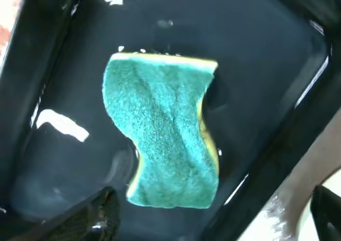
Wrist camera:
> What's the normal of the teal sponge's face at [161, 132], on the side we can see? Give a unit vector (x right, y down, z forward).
(-0.04, 0.34, -0.94)
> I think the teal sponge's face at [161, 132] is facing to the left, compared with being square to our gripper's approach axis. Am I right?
Nope
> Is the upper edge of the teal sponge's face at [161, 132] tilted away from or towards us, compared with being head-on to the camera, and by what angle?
23 degrees towards
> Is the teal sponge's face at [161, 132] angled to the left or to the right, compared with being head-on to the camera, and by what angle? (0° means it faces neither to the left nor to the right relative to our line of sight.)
5 degrees left
